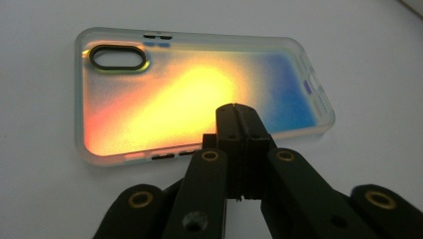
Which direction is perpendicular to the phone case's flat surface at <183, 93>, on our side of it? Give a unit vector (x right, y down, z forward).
(0.26, -0.41, -0.87)
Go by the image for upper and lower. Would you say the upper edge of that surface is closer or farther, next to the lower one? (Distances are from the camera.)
Farther.
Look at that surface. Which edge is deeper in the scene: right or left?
Right.
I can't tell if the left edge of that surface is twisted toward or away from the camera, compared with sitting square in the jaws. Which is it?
Toward.
